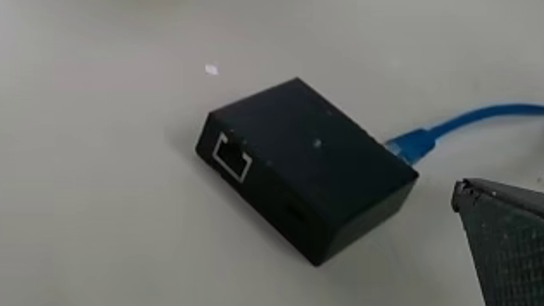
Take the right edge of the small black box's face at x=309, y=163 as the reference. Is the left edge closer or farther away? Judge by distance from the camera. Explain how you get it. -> Normal (right, down, forward): (0.35, -0.67, -0.65)
Result: Closer.
